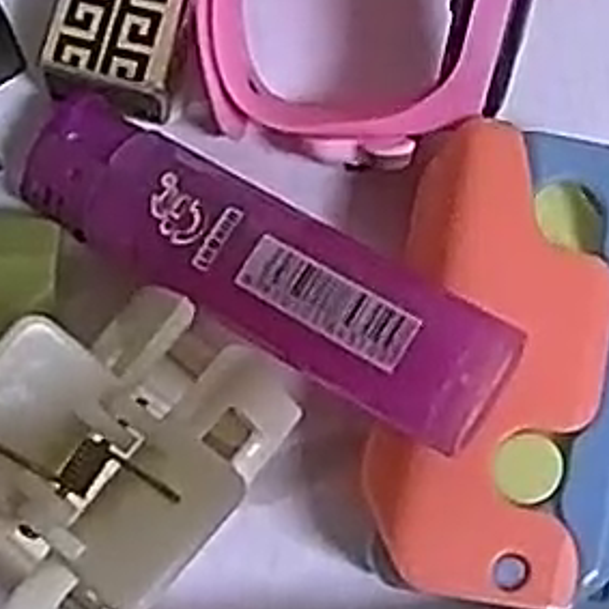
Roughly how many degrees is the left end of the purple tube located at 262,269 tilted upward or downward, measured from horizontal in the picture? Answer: up by 31°
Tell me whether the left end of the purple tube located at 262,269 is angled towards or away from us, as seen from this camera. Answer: away
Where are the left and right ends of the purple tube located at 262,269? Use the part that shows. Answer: 34,126 and 494,405
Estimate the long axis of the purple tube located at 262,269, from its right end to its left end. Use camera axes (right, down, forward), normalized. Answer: x=-0.80, y=-0.49, z=0.36
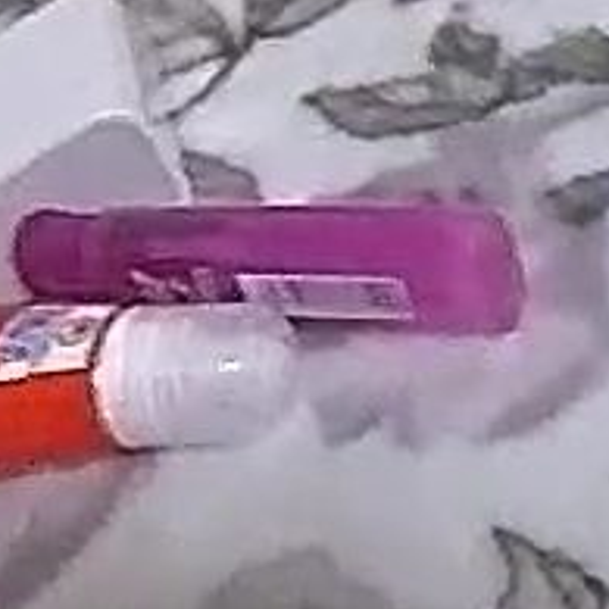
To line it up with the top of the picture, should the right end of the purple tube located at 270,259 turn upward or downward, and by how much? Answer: turn it up by 2°
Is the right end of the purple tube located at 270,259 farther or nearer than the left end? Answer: nearer
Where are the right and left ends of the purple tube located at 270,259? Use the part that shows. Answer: 529,274 and 12,255
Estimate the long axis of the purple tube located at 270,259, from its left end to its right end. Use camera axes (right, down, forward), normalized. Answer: x=0.87, y=0.09, z=-0.48
